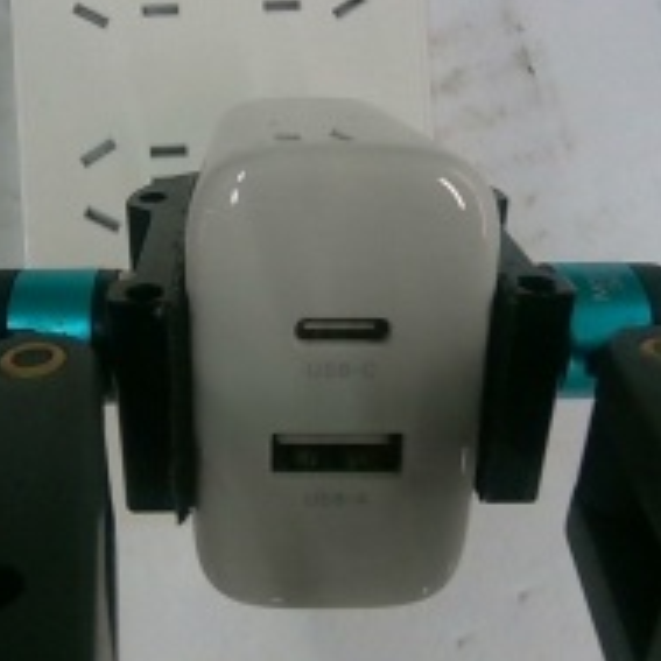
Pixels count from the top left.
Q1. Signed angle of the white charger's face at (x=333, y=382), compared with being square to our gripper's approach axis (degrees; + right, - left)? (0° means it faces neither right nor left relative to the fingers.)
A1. -1

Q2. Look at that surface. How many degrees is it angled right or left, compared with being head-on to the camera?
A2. 5 degrees right

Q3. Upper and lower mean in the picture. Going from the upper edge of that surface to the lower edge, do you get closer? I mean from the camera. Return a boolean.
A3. False

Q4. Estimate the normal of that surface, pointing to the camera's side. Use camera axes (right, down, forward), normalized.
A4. x=0.08, y=0.34, z=-0.94

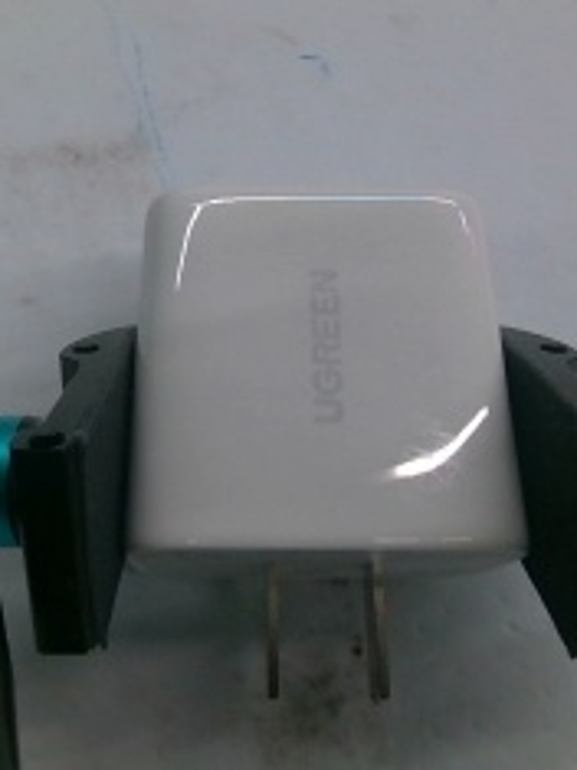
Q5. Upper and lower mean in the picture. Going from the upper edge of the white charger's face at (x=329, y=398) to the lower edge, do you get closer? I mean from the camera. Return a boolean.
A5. True

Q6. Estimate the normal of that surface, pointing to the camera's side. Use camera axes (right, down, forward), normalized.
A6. x=0.07, y=-0.38, z=-0.92

